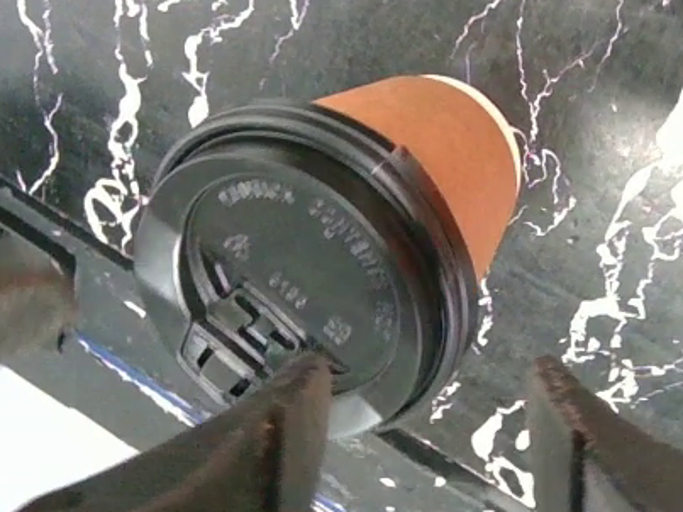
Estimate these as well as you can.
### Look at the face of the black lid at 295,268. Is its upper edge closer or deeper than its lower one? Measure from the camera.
Closer

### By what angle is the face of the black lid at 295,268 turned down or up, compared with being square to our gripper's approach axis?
Up by 17 degrees

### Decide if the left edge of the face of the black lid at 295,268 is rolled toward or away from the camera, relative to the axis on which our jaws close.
Away

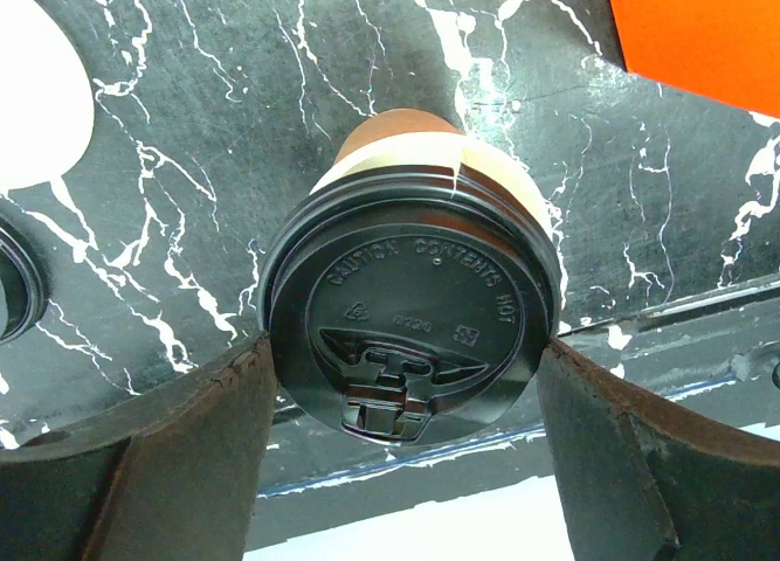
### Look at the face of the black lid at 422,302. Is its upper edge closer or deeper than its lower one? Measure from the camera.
Closer

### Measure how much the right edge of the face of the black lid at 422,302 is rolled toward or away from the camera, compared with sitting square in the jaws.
Toward by 3 degrees

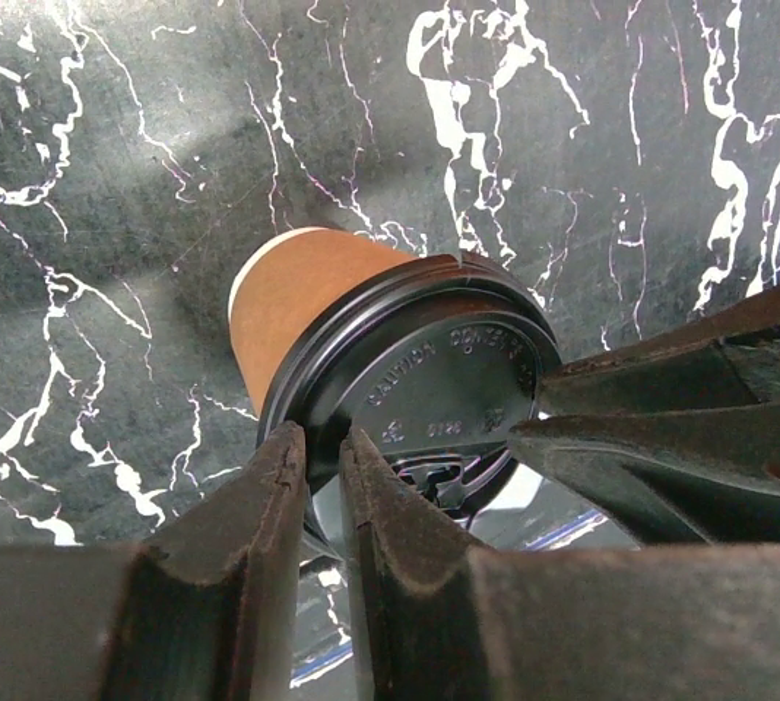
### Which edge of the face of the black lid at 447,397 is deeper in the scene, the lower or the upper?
Lower

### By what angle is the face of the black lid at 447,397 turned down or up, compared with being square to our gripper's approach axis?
Up by 20 degrees

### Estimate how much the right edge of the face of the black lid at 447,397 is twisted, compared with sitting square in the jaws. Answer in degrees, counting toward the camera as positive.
-24

